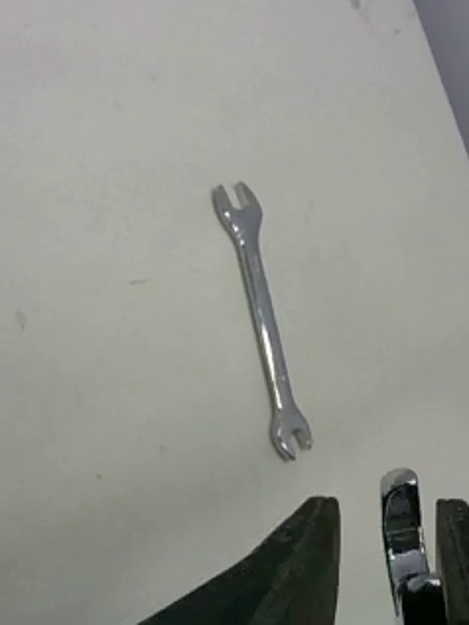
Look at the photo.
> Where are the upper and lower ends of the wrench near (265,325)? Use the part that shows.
(233,183) and (296,459)
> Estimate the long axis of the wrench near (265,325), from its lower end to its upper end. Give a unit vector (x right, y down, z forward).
(-0.20, -0.95, 0.25)
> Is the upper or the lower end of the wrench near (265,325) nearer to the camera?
The lower end.
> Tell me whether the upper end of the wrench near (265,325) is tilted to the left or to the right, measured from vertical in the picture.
To the left.
